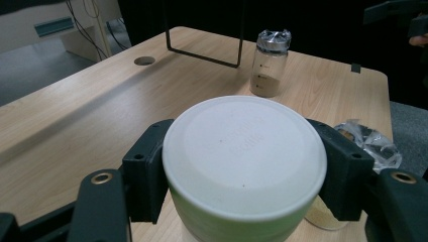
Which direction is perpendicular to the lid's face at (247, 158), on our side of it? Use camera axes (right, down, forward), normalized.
[0.00, -0.71, -0.70]
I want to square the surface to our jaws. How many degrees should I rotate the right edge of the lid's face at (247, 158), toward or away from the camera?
0 degrees
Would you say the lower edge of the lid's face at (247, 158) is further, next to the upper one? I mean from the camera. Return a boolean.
False
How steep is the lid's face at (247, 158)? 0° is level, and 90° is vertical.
4 degrees
